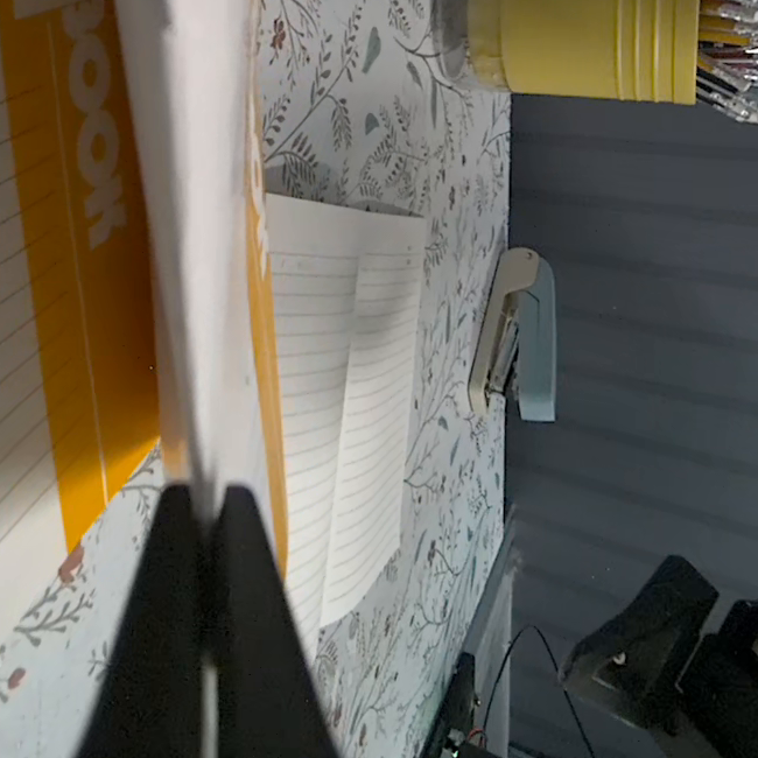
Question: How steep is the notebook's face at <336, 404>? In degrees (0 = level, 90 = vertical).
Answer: 2 degrees

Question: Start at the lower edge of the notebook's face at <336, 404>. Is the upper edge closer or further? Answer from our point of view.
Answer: closer

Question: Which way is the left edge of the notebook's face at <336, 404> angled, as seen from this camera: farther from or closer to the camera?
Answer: closer

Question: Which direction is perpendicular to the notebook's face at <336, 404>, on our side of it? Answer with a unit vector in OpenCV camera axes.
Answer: (0.92, 0.21, -0.33)

